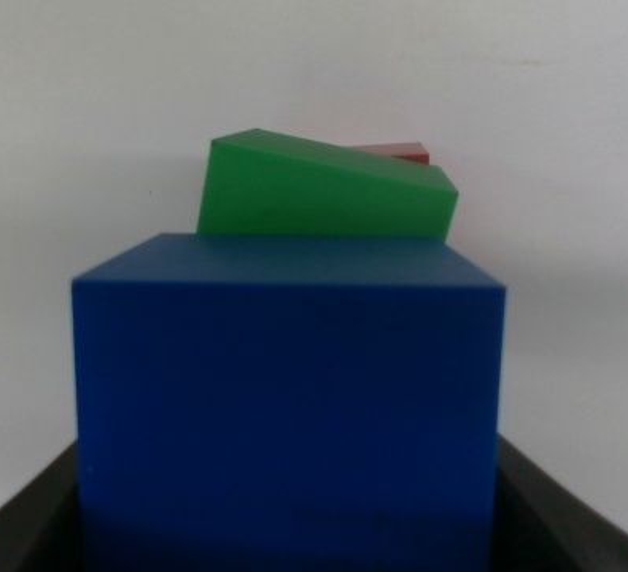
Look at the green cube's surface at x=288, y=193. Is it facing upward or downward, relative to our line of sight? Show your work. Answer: Normal (right, down, forward): (0.00, 0.34, -0.94)
Result: Down
